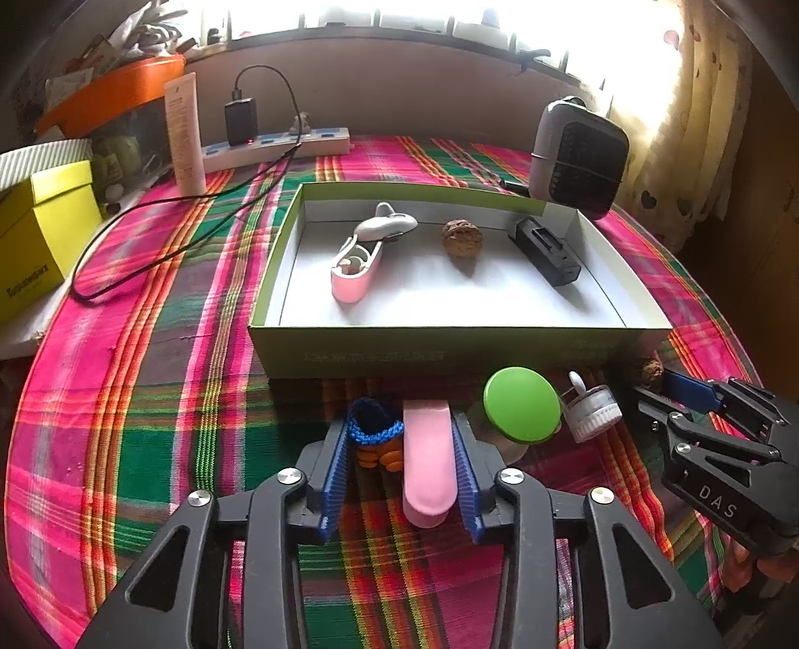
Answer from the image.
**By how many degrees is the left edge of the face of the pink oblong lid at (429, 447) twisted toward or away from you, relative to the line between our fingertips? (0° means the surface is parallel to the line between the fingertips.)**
Toward by 2 degrees.

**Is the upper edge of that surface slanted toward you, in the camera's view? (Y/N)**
N

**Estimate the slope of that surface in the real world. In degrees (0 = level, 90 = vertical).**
6 degrees.

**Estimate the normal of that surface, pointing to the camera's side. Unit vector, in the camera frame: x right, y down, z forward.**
(0.05, -0.73, -0.68)

